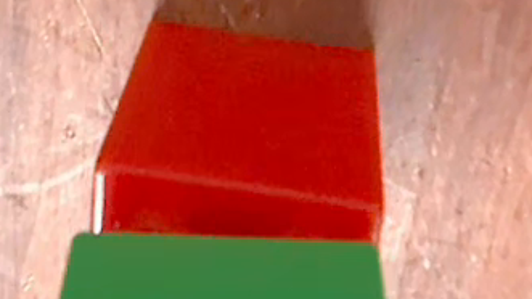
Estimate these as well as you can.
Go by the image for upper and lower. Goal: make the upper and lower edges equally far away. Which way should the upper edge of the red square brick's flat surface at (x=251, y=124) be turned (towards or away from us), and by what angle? turn it towards us by 60 degrees
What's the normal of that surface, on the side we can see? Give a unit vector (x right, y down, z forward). (0.14, -0.85, -0.51)
